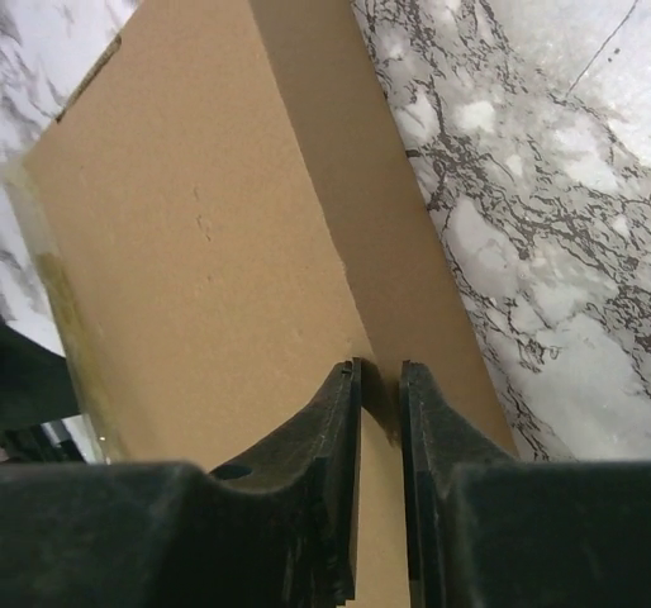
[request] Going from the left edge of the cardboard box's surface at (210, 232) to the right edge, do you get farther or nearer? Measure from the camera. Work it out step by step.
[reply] Normal (right, down, forward): (-0.65, 0.19, -0.74)
Result: Nearer
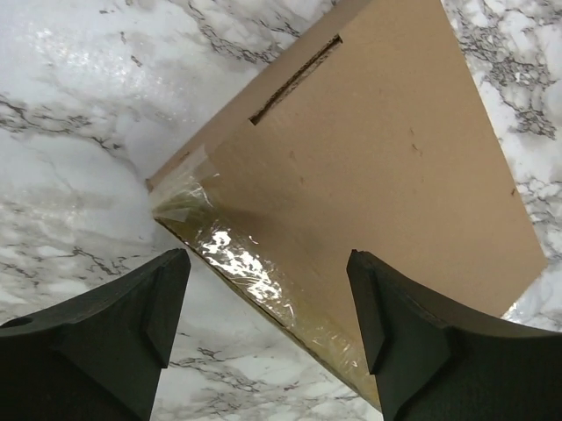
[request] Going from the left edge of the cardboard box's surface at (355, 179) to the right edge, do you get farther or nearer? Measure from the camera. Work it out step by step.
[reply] Normal (right, down, forward): (0.38, 0.25, -0.89)
Result: Farther
